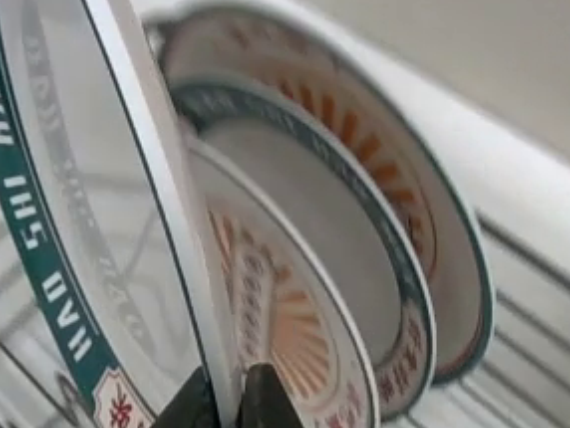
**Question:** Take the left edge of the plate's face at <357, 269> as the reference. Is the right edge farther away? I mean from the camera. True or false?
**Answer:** false

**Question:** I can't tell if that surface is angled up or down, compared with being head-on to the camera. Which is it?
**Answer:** down

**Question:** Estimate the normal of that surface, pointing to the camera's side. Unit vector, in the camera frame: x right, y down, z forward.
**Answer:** x=-0.67, y=0.27, z=-0.69

